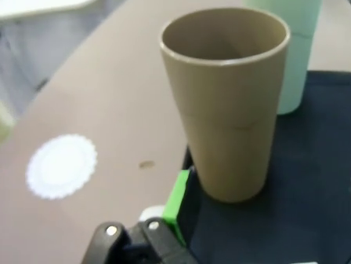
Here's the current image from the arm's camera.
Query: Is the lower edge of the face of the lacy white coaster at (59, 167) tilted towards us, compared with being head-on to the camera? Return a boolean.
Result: True
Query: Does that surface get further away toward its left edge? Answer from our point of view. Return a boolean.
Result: True
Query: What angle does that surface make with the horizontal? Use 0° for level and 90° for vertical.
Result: 0 degrees.
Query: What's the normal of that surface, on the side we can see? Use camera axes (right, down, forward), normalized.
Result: [-0.18, -0.70, -0.69]
